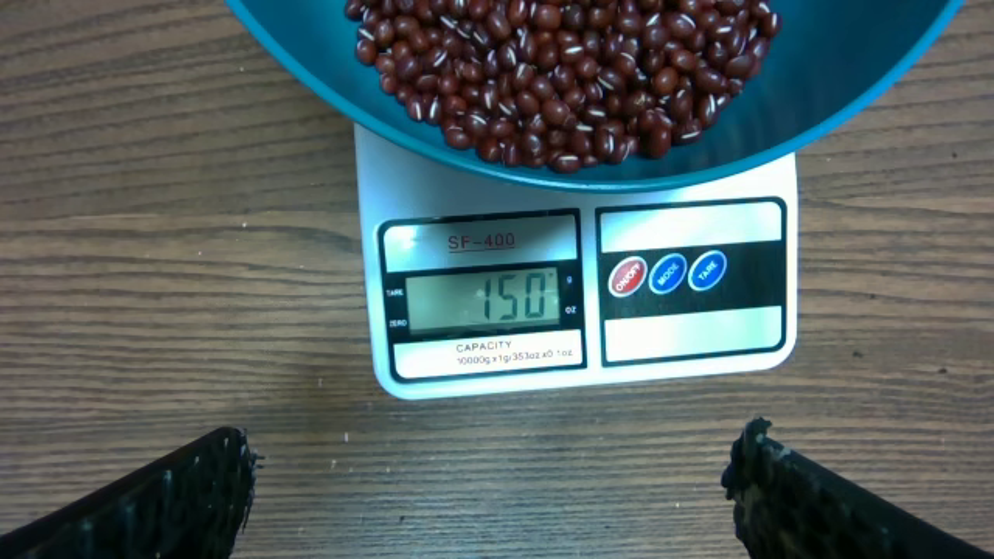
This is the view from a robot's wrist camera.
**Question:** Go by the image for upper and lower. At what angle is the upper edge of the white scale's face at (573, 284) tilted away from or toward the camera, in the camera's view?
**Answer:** toward the camera by 6°

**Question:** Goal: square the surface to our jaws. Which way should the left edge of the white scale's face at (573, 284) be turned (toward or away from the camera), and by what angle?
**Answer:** turn it away from the camera by 3°

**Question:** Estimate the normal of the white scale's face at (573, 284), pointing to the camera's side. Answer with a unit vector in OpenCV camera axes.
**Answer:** (0.05, 0.10, -0.99)

